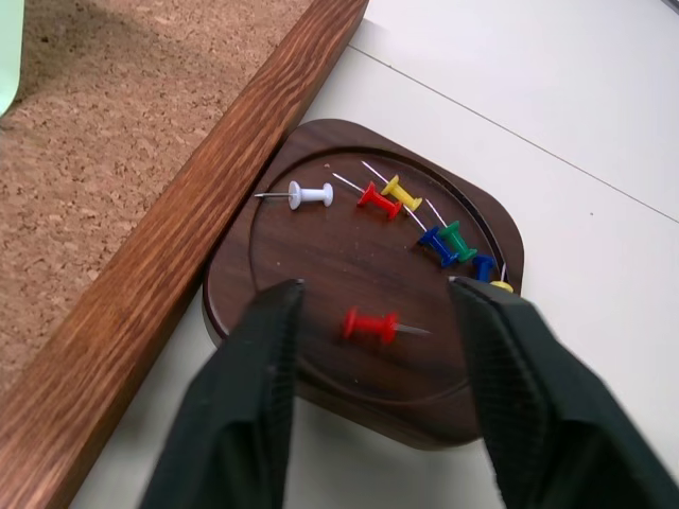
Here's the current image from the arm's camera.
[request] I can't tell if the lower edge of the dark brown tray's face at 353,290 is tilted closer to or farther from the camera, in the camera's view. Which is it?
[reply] Closer
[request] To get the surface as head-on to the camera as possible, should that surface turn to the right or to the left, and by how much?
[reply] Turn it left by 27°
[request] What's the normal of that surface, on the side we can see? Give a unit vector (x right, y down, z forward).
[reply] [0.39, -0.44, -0.81]
